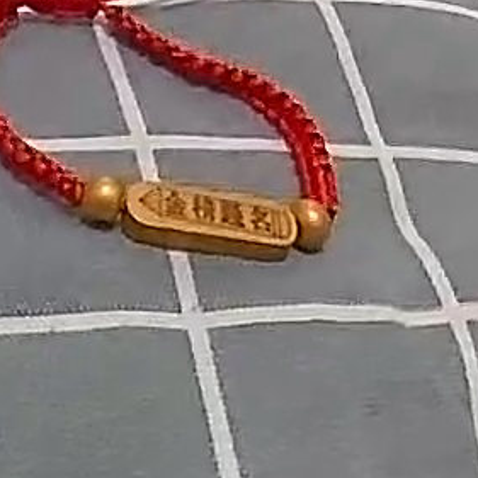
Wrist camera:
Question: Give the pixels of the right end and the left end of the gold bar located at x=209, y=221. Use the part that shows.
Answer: x=297, y=234 and x=120, y=208

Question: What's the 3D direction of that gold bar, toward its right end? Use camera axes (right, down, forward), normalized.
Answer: [0.93, 0.11, 0.34]

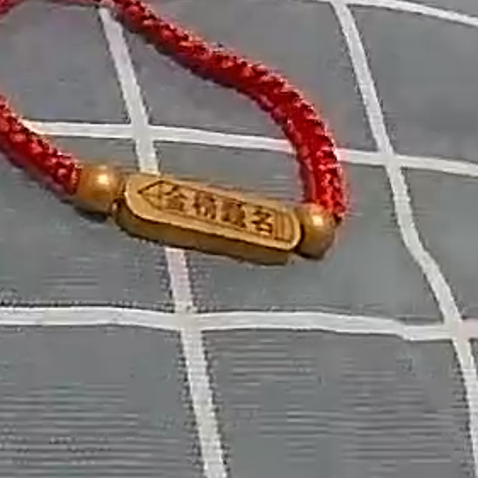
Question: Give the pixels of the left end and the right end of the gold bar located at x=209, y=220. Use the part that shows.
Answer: x=117, y=201 and x=300, y=240

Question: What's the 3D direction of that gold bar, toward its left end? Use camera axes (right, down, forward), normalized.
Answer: [-0.91, -0.17, -0.37]

